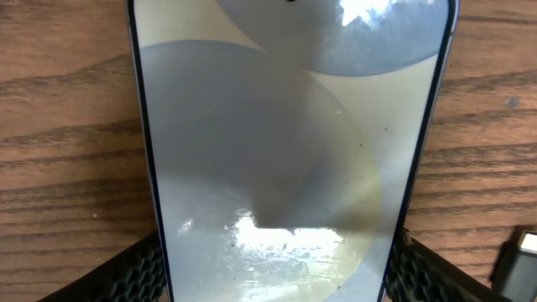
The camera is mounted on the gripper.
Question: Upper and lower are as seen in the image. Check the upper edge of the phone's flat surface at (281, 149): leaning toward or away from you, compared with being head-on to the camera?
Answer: toward

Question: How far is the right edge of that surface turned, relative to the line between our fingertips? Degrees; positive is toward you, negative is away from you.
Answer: 1

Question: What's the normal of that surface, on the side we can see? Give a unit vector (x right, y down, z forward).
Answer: (-0.02, 0.40, -0.92)

